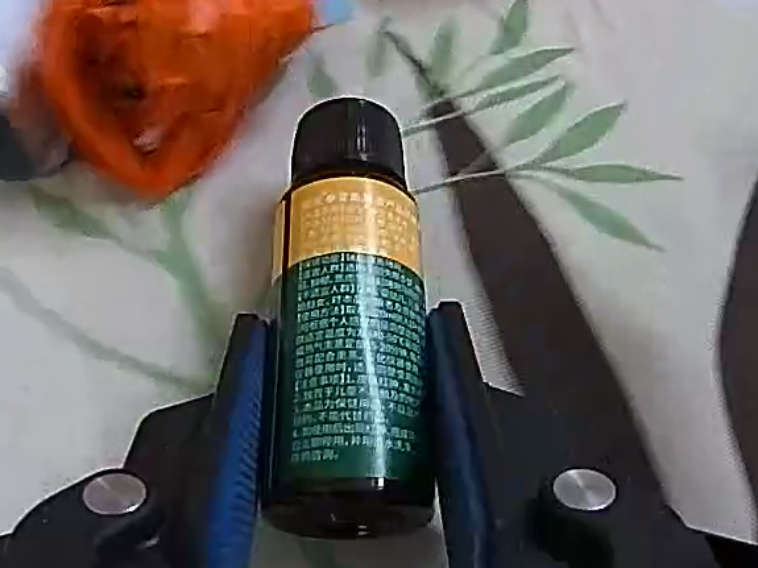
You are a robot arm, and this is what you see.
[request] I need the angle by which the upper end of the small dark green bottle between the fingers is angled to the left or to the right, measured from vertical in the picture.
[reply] 1 deg right
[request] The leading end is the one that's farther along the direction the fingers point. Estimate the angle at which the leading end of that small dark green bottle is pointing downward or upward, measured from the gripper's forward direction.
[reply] 32 deg up
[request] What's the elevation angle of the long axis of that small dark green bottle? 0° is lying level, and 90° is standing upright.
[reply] 1 deg
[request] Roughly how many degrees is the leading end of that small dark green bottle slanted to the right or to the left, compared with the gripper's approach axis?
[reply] 1 deg right
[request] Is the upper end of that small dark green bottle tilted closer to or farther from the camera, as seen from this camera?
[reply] farther
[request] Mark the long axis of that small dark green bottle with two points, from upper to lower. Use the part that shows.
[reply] (353, 98) and (349, 537)
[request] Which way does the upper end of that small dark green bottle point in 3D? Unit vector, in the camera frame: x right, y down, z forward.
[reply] x=-0.01, y=-0.85, z=0.53
